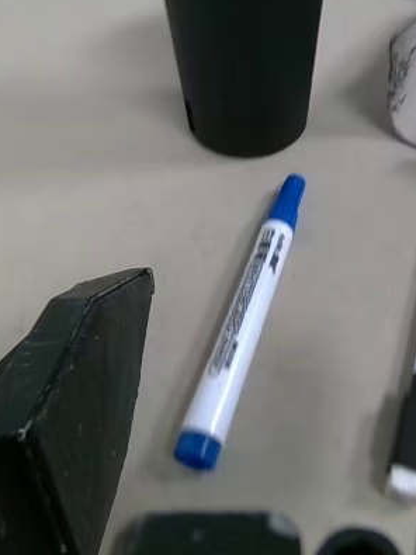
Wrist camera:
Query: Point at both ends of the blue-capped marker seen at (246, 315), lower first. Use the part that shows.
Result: (190, 467) and (297, 175)
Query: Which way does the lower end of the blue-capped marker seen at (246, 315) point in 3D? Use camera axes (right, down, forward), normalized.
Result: x=-0.34, y=0.79, z=-0.51
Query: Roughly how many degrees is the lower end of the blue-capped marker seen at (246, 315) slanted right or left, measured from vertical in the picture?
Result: 20 deg left
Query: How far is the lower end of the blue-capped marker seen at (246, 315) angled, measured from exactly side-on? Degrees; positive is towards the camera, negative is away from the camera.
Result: 31
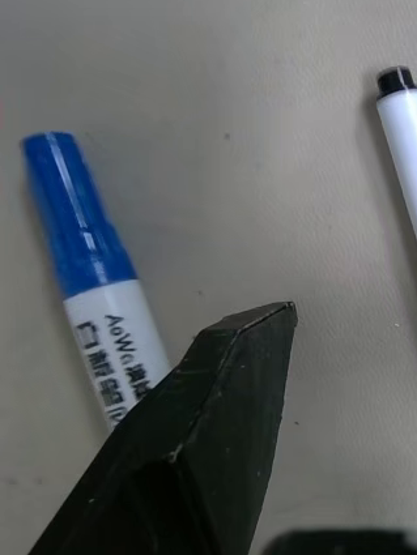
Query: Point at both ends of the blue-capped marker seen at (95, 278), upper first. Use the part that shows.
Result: (42, 133) and (145, 413)
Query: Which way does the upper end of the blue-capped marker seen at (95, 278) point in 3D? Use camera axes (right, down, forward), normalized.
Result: x=-0.33, y=-0.94, z=0.12
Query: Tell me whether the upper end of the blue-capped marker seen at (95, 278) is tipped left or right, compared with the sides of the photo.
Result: Left
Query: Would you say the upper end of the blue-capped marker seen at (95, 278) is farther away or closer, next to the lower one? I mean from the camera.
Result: Farther away
